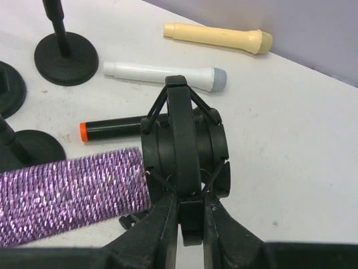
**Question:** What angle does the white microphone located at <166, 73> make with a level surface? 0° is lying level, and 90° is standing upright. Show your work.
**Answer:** Ends: right <226, 78>; left <103, 69>
Axis, left to right (right, down, forward): (1.00, 0.05, 0.07)
Up: (0.19, -0.39, -0.90)
Result: 6°.

